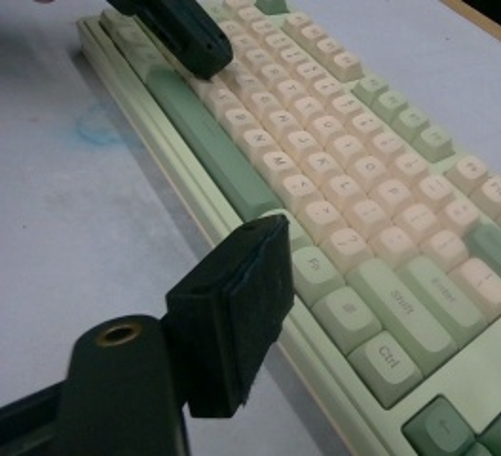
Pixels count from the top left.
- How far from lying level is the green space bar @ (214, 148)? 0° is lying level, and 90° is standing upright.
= 0°
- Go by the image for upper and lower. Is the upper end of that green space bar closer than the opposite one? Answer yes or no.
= no
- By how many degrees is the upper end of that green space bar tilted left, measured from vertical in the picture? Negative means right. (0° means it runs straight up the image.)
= 37
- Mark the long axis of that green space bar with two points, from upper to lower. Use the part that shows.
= (154, 69) and (266, 217)
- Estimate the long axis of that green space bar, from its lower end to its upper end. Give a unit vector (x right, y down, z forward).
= [-0.45, -0.67, 0.59]
